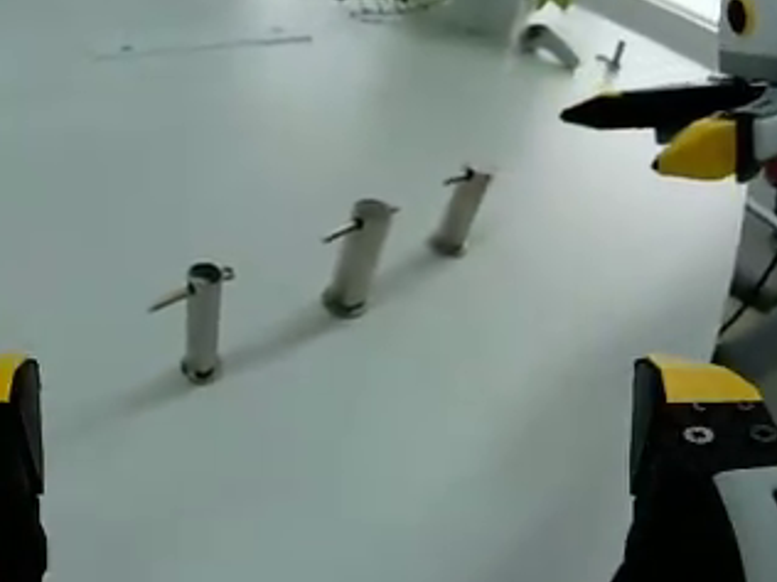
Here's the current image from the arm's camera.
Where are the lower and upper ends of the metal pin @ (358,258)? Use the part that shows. (340,316) and (376,199)
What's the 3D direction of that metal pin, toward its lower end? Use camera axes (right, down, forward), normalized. (-0.26, 0.71, 0.66)
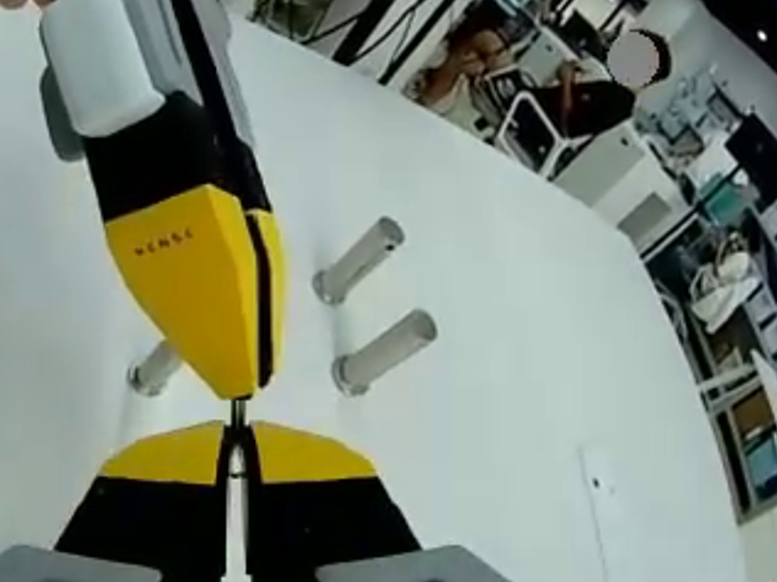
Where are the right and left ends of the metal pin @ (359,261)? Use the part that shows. (398,225) and (319,296)
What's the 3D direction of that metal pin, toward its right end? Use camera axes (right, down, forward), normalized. (0.65, -0.52, -0.55)
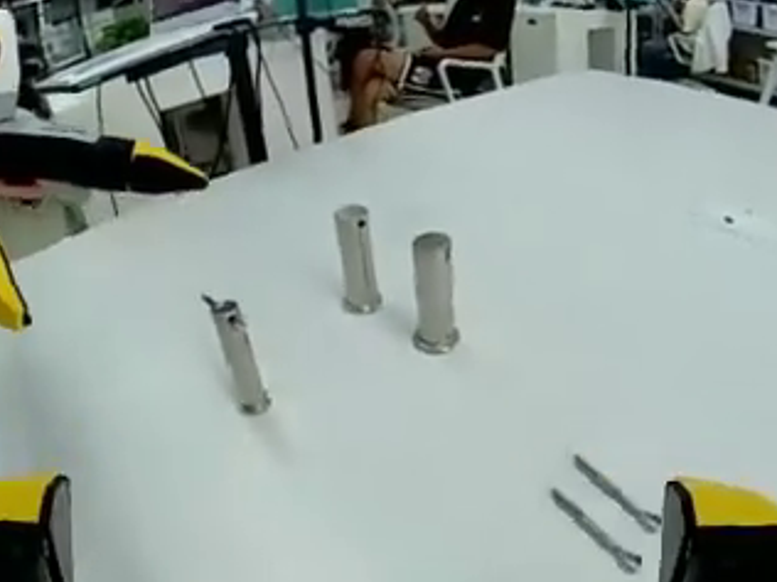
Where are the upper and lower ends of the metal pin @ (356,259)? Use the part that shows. (349,205) and (363,313)
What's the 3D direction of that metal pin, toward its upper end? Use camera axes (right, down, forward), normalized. (-0.08, -0.84, -0.53)
